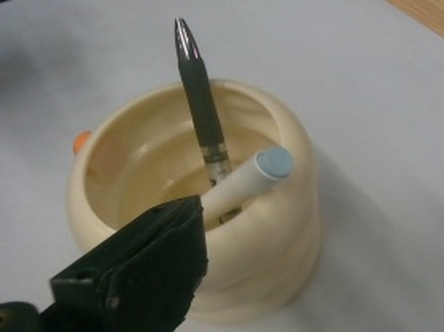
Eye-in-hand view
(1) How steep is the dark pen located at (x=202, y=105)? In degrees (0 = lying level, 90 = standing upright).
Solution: 50 deg
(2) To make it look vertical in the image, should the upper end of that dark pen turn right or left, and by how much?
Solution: turn it 15 deg right
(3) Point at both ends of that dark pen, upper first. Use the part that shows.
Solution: (x=178, y=18) and (x=222, y=183)
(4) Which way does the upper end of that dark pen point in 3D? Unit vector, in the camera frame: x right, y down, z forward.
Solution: (-0.23, -0.95, -0.21)
